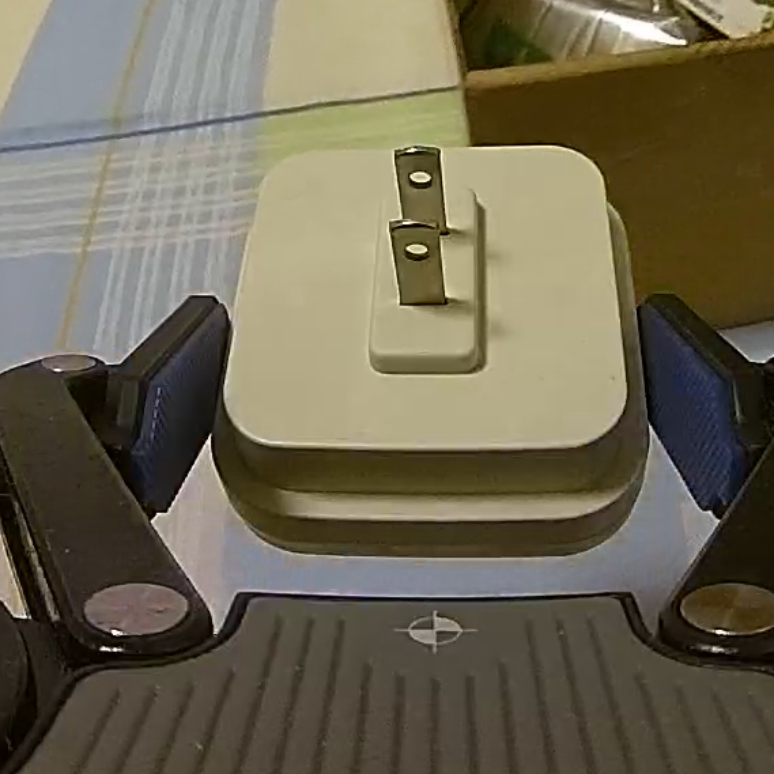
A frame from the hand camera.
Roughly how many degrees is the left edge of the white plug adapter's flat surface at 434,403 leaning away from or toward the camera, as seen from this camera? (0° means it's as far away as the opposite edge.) 5 deg away
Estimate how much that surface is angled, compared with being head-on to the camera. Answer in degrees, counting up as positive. 32
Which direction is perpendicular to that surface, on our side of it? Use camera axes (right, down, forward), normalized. [-0.11, -0.54, -0.84]
